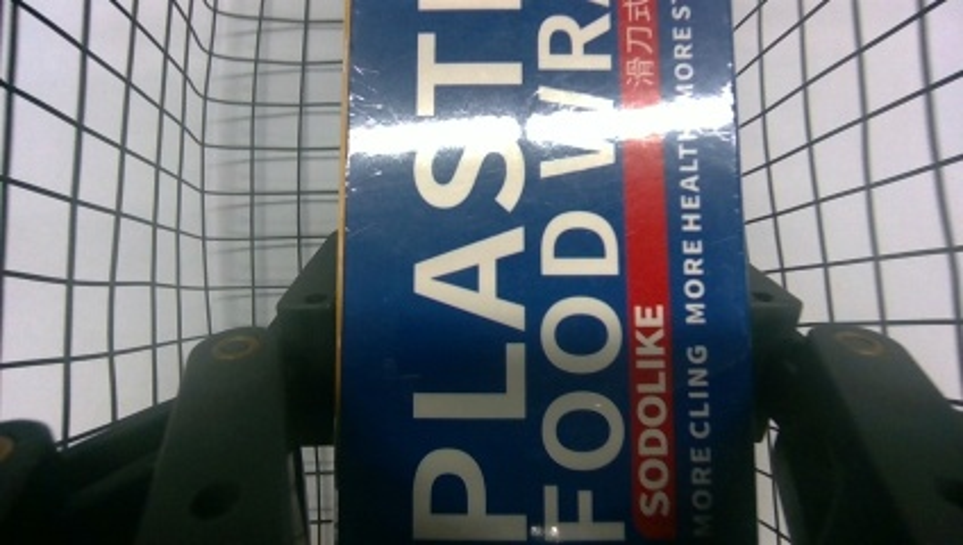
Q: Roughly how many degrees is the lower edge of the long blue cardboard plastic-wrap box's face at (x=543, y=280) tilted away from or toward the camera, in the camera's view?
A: 4° toward the camera
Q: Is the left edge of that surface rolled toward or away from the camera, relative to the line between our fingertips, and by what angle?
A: 1° away from the camera
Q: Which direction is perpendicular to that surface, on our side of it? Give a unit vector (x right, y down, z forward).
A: x=-0.01, y=-0.08, z=-1.00
